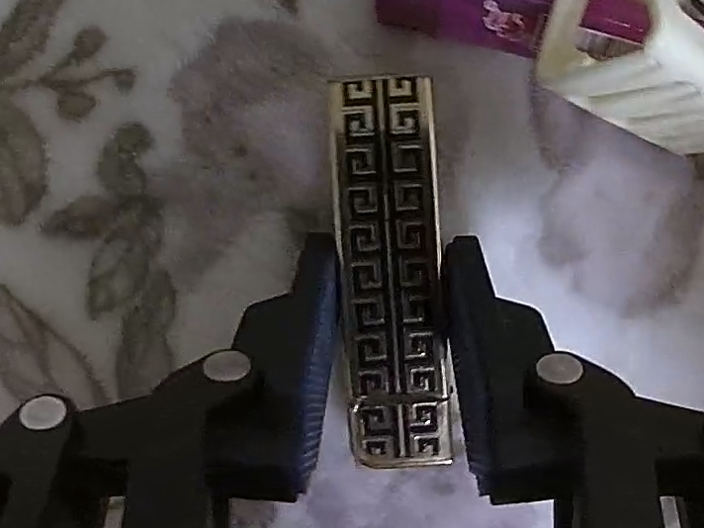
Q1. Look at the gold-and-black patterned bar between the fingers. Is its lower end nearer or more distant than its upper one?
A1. More distant

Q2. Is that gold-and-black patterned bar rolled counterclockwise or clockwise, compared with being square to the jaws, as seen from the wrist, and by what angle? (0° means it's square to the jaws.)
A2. CCW by 4 degrees

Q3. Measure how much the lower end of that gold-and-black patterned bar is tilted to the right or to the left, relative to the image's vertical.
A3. Right by 3 degrees

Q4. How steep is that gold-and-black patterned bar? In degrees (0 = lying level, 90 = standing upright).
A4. 0 degrees

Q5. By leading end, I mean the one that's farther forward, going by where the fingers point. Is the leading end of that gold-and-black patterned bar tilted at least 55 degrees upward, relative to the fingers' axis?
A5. Yes

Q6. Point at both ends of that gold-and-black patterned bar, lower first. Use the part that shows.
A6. (403, 466) and (382, 76)

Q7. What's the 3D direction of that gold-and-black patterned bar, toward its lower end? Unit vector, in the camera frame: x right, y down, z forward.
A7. [0.05, 0.99, 0.11]

